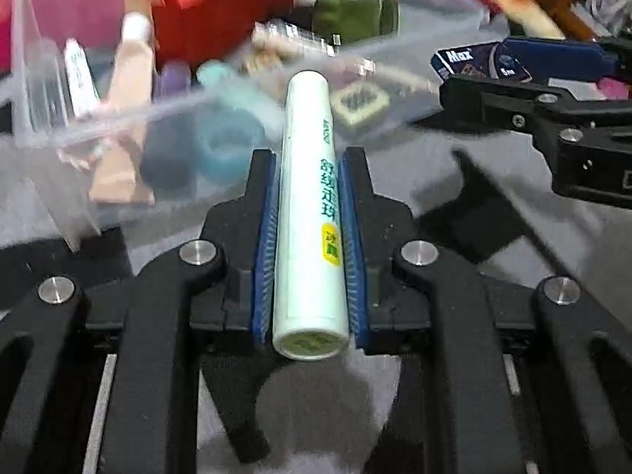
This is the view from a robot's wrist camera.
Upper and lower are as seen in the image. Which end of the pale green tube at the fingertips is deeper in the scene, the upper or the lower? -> The upper end
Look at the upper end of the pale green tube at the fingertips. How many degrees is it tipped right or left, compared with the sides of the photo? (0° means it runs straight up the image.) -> 0°
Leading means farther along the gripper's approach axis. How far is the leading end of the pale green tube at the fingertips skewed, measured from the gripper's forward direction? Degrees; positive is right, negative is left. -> 0
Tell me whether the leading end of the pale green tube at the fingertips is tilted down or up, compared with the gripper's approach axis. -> Up
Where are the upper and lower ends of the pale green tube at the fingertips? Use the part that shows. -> <310, 70> and <312, 360>
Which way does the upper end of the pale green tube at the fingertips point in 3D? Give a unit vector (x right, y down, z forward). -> (-0.01, -0.75, 0.66)
